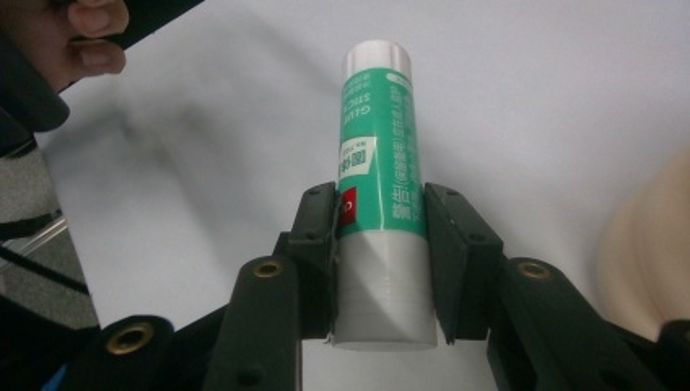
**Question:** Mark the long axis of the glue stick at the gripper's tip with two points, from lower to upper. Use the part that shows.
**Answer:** x=386, y=349 and x=374, y=40

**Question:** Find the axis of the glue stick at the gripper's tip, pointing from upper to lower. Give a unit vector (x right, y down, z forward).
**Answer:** x=-0.01, y=0.90, z=-0.44

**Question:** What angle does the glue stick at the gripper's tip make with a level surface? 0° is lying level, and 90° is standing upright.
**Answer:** 2 deg

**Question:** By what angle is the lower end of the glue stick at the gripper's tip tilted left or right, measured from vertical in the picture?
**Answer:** 2 deg right

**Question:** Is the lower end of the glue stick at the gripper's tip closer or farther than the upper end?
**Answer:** closer

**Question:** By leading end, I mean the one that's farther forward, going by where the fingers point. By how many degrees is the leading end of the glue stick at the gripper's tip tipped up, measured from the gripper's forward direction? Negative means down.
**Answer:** 46

